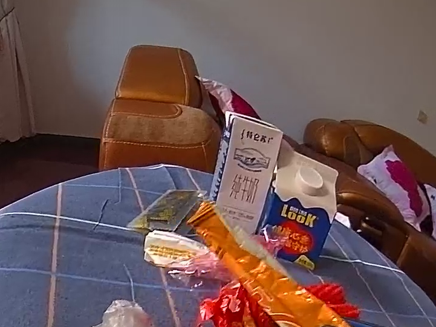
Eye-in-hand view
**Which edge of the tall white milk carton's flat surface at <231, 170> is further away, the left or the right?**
The right edge

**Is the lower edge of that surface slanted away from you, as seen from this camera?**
Yes

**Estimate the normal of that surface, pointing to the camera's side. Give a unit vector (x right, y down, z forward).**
[0.15, 0.27, -0.95]

